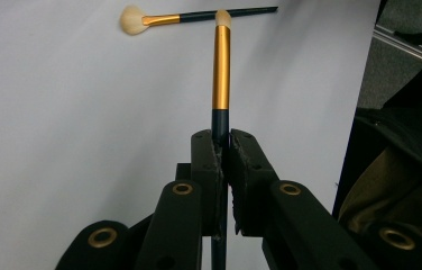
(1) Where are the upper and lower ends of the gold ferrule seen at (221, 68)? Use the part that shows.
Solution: (223, 25) and (220, 108)
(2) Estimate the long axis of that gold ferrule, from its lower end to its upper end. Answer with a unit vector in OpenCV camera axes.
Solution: x=0.04, y=-1.00, z=-0.01
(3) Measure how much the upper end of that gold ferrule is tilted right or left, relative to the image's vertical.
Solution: 2 deg right
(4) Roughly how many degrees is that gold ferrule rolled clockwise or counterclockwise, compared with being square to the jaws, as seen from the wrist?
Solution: 2 deg clockwise
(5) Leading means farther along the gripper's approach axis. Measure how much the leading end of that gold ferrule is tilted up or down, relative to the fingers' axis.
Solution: 73 deg up
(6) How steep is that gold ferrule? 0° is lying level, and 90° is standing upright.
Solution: 20 deg
